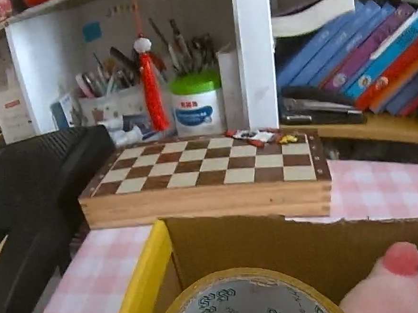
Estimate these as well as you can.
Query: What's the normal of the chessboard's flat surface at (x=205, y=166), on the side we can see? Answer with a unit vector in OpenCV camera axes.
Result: x=-0.15, y=-0.89, z=-0.43
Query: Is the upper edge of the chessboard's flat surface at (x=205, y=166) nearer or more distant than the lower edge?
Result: more distant
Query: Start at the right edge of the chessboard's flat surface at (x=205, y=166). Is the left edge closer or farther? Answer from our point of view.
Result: farther
